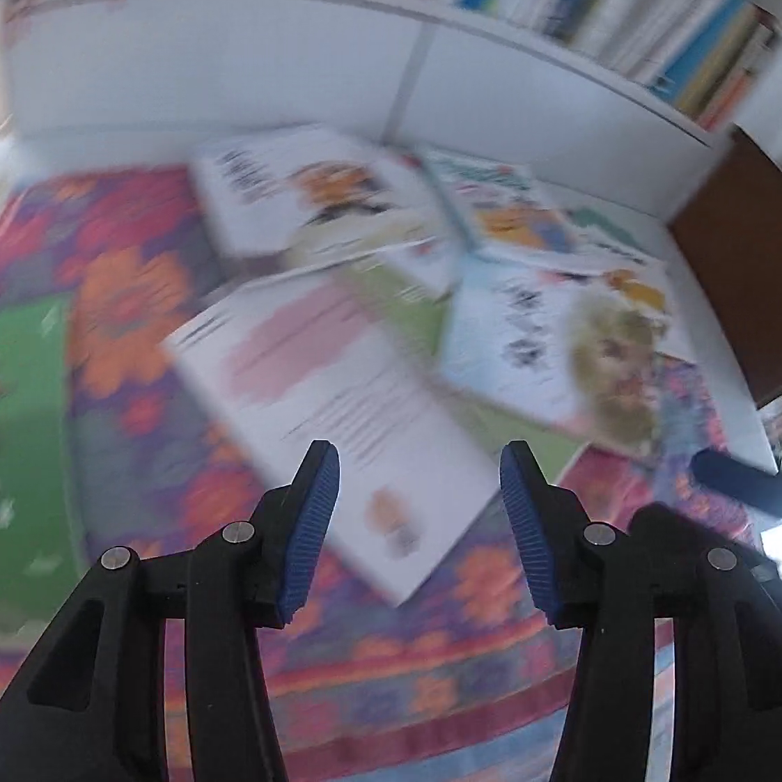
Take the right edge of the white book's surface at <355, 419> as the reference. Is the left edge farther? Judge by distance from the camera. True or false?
False.
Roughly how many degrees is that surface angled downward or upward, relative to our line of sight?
Up by 22 degrees.
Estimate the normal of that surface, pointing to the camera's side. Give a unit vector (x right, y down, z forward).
[0.27, -0.42, -0.87]
